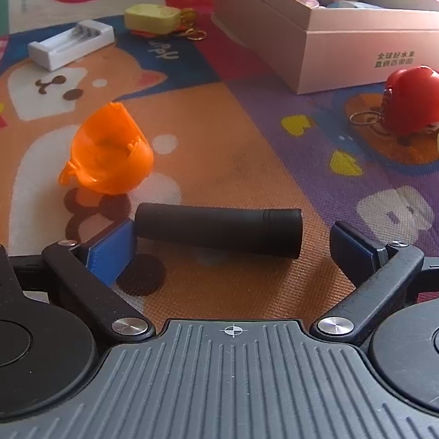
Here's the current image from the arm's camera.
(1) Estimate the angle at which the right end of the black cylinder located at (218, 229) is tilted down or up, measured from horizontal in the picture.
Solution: down by 6 degrees
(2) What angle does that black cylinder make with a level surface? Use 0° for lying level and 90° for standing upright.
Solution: 3 degrees
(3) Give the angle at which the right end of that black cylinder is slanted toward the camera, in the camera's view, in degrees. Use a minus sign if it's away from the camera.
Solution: 7
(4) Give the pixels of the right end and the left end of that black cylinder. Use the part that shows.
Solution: (302, 236) and (134, 218)
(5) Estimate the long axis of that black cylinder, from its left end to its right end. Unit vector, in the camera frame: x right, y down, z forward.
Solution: (0.99, 0.10, -0.12)
